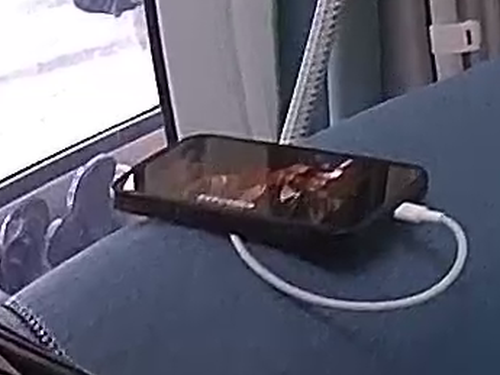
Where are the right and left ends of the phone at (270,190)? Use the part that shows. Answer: (425,203) and (117,180)
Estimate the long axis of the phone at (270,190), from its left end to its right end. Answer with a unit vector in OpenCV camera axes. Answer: (0.85, 0.08, -0.52)
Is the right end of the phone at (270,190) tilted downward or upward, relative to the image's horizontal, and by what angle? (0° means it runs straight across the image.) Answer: downward by 4°
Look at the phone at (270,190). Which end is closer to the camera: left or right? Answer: the right end
